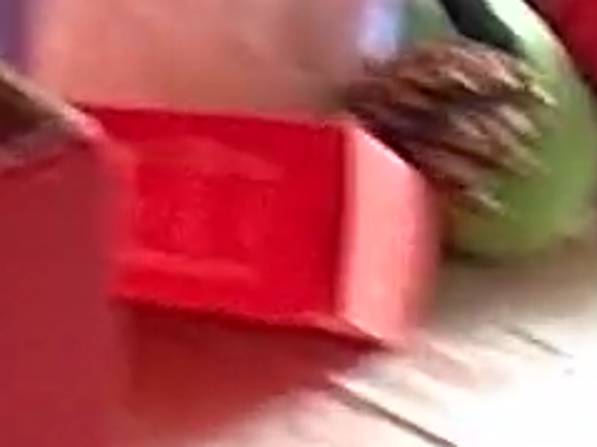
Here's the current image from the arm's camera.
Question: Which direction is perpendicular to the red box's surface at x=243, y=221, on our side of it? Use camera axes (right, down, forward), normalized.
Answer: x=-0.21, y=-0.20, z=-0.96

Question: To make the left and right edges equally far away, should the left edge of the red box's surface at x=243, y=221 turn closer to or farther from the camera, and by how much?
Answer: turn it 14° closer to the camera

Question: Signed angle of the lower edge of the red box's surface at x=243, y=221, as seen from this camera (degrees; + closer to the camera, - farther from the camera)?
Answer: 12

